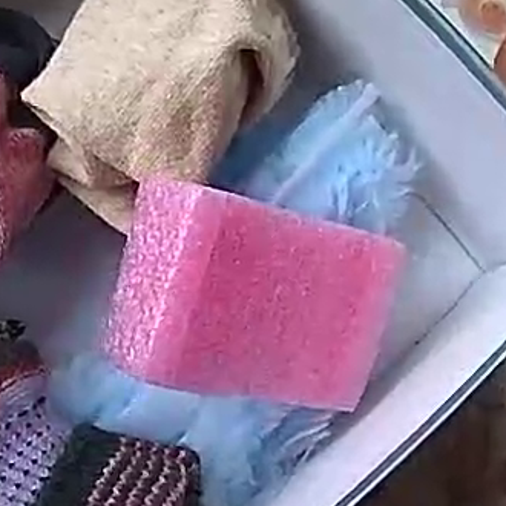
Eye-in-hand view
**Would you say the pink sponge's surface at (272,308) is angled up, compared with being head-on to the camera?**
no

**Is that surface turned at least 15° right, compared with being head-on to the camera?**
yes

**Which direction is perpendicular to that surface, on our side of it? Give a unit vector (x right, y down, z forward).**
[0.55, 0.27, -0.79]

